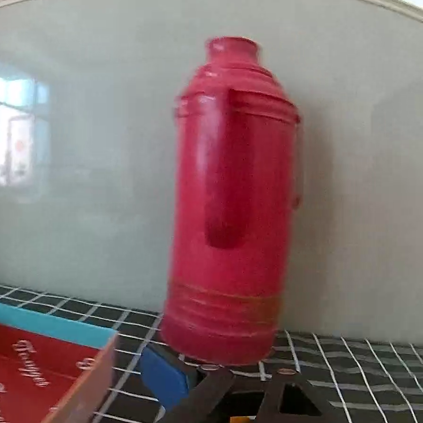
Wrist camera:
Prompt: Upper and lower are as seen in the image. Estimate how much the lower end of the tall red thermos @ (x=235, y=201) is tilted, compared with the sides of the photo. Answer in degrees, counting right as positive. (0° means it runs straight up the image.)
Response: -3

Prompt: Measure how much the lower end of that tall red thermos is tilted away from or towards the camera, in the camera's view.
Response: 6° away

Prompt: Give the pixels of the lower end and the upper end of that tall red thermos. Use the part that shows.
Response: (x=211, y=364) and (x=231, y=36)

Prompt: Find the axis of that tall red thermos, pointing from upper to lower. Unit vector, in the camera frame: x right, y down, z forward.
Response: [-0.08, 0.99, 0.11]

